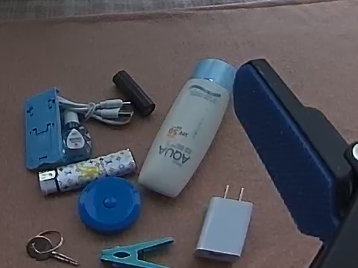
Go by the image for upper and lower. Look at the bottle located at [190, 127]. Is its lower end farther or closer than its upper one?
closer
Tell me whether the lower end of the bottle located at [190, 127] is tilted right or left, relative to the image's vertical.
left
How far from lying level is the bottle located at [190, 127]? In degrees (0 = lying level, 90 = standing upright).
5°
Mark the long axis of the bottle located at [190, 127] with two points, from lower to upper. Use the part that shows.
[155, 191] and [222, 60]
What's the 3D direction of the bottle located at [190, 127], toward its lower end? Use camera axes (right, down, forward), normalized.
x=-0.40, y=0.80, z=-0.45
